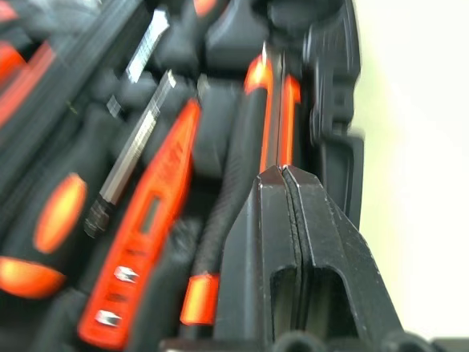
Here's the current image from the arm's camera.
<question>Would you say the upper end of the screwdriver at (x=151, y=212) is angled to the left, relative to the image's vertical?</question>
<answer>No</answer>
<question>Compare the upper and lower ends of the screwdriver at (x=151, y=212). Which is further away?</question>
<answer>The upper end</answer>
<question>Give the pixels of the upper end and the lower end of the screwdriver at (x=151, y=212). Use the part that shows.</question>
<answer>(x=198, y=101) and (x=95, y=346)</answer>
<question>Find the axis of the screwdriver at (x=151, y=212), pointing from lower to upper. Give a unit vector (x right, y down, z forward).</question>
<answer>(0.23, -0.84, 0.49)</answer>
